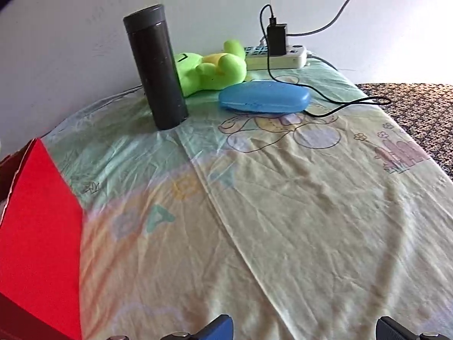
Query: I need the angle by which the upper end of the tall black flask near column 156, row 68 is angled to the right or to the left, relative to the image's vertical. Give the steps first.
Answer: Ends: upper column 142, row 9; lower column 173, row 127
Result: 14° to the left.
